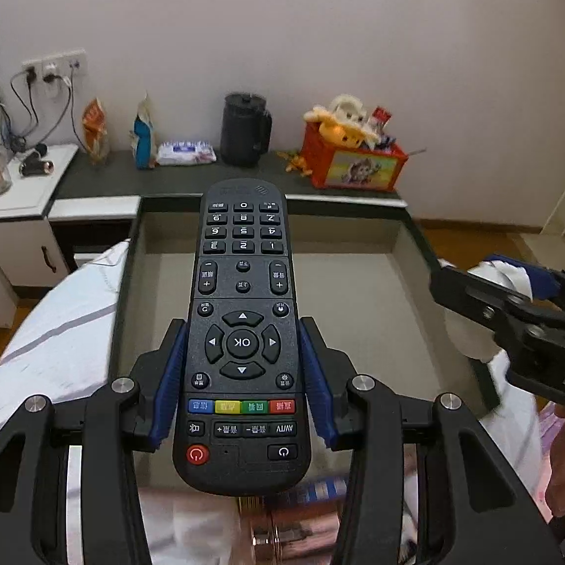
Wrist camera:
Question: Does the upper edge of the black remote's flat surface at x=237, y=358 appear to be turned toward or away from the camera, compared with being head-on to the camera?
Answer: Away.

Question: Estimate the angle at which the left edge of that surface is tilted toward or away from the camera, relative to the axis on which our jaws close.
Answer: Away by 2 degrees.

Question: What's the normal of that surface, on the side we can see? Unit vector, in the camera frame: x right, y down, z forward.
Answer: [0.09, -0.57, -0.82]

